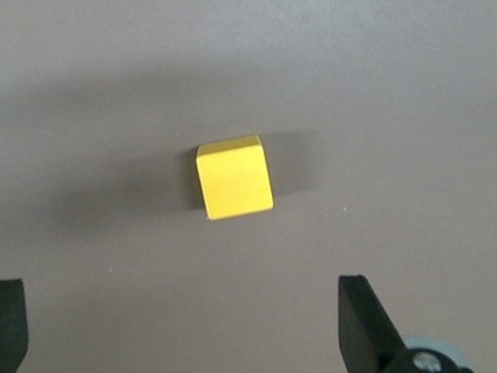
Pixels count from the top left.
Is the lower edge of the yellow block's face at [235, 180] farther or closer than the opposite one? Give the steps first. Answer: Normal (right, down, forward): x=0.07, y=0.25, z=-0.97
Result: farther
